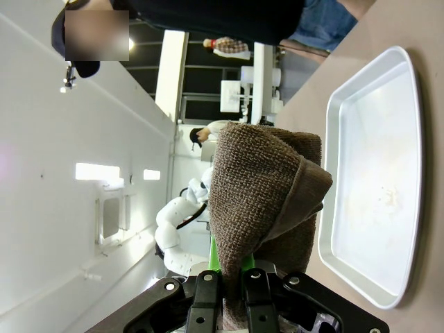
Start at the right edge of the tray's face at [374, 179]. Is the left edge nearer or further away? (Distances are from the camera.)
Further away
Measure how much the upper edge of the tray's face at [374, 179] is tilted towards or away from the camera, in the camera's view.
5° away
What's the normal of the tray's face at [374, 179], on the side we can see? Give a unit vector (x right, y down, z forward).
x=-1.00, y=-0.06, z=0.01
